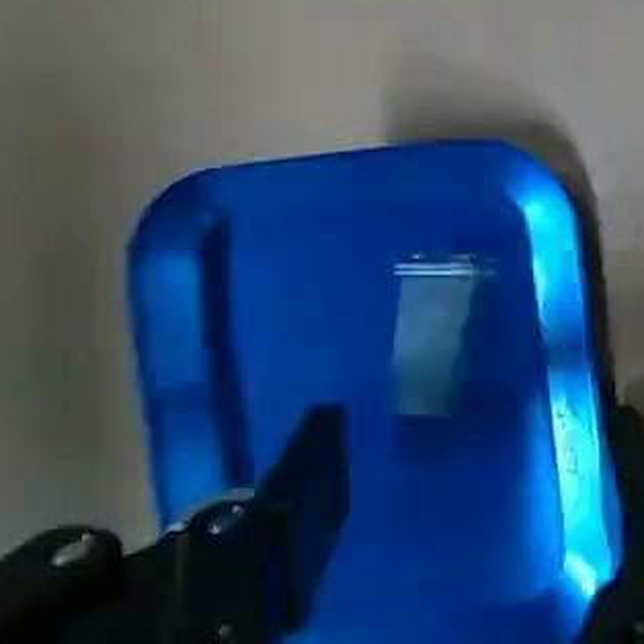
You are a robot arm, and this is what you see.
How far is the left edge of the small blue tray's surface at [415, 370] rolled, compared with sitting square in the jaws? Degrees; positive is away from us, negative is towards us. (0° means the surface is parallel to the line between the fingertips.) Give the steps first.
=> Normal (right, down, forward): [-0.59, 0.29, -0.76]
Line between the fingertips: [0.97, 0.02, -0.24]
Result: 22
